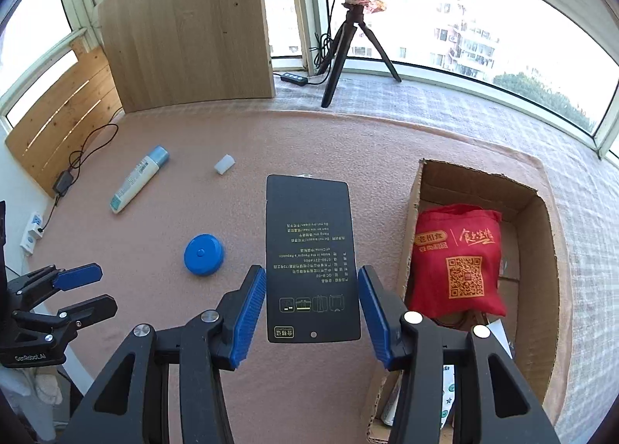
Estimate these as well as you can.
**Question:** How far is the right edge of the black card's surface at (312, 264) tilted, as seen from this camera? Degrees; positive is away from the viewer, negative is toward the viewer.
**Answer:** 1

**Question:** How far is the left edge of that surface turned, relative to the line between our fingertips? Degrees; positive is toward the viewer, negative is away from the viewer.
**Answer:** 1

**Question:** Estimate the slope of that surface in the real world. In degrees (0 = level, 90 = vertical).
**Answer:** 11°

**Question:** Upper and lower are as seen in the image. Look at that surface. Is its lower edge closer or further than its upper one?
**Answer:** closer

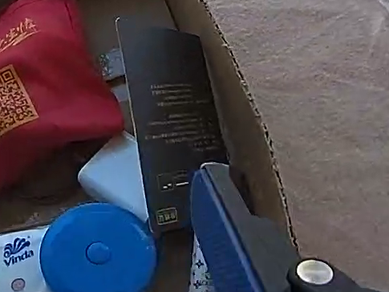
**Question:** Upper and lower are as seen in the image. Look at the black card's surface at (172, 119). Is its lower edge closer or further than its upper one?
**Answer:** closer

